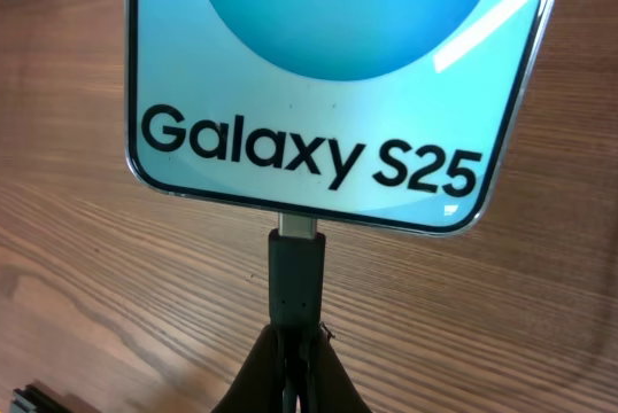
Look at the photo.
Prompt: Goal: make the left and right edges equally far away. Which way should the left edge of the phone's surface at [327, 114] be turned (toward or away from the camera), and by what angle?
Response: 0°

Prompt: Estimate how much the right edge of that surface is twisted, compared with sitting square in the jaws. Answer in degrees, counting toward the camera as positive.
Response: 5

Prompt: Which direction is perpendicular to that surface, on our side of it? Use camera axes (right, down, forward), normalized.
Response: (-0.06, 0.29, -0.95)

